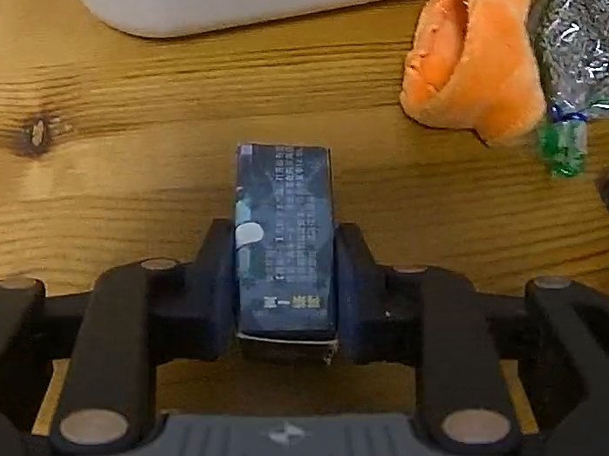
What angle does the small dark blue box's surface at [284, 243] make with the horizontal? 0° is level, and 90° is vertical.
9°
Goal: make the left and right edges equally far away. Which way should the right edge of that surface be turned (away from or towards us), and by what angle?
Turn it towards us by 1°
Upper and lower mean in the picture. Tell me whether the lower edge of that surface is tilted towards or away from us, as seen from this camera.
Towards us
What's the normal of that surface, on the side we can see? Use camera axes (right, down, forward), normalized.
x=0.04, y=-0.54, z=-0.84
